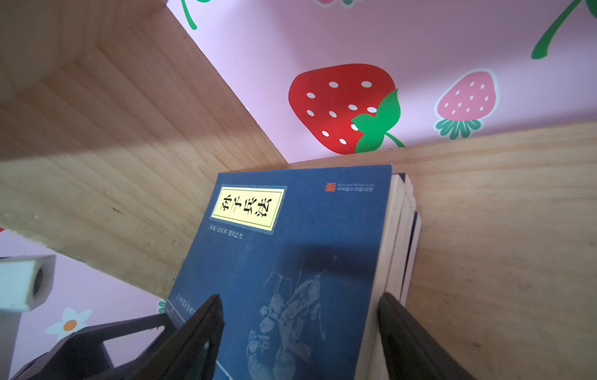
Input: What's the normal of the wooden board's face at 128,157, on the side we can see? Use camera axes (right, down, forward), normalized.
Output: x=0.73, y=-0.03, z=-0.69
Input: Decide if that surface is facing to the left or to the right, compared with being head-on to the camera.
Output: To the right
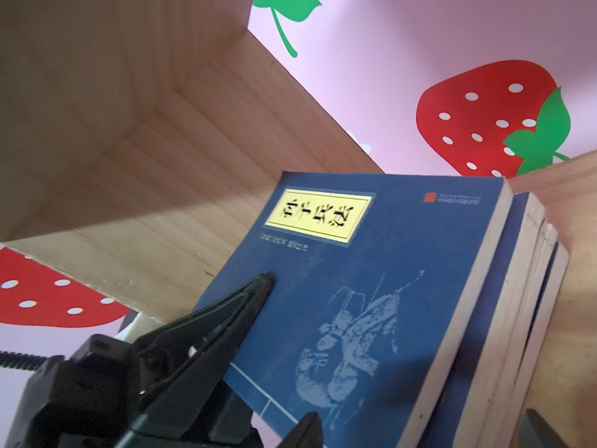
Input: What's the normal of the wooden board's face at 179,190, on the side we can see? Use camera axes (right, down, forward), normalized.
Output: x=0.28, y=-0.15, z=-0.95
